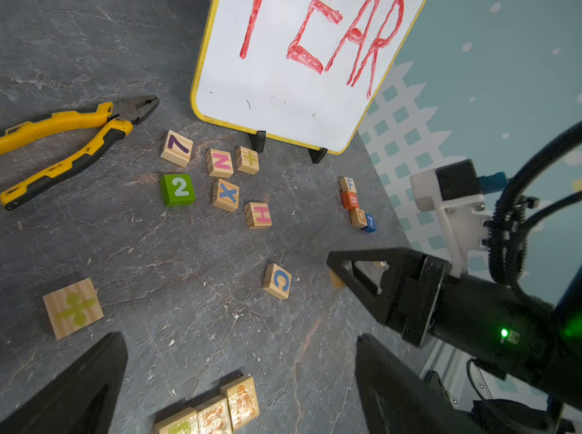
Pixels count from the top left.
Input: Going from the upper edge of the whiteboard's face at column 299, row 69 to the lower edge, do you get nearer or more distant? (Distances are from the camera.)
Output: more distant
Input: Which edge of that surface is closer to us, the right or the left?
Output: left
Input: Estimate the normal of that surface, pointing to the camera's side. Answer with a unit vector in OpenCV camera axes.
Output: [0.65, 0.55, -0.52]
